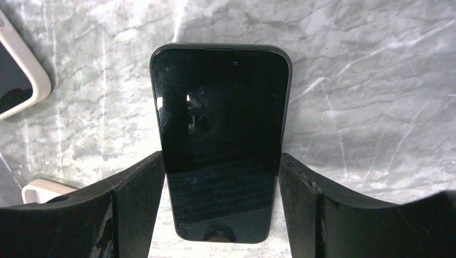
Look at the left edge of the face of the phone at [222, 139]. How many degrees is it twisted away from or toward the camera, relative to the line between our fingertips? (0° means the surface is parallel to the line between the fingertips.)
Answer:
3° away
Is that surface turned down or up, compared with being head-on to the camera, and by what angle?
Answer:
32° down
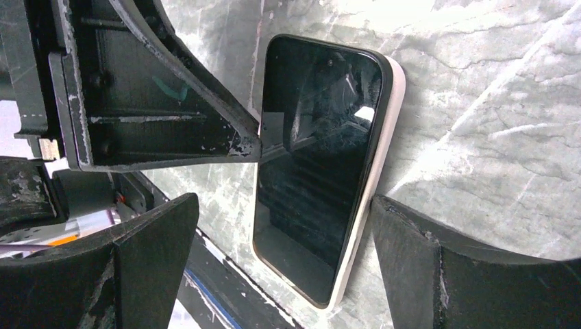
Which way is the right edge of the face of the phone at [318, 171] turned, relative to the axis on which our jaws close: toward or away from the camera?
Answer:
toward
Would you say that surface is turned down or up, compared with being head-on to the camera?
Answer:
down
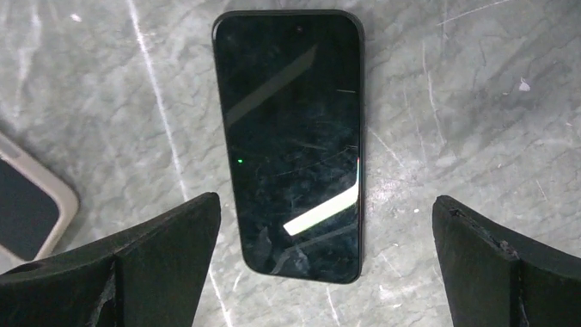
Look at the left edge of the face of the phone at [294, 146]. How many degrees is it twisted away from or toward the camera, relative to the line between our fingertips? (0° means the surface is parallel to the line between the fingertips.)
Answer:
10° away
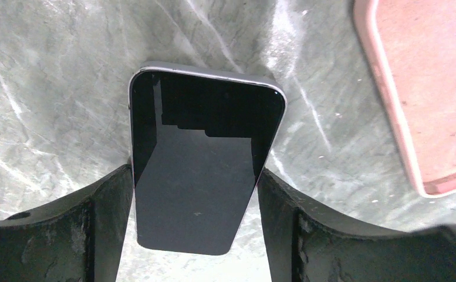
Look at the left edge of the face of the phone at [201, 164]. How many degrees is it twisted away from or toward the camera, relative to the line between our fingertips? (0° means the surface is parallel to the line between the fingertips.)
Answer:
1° toward
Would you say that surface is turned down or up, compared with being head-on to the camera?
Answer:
down
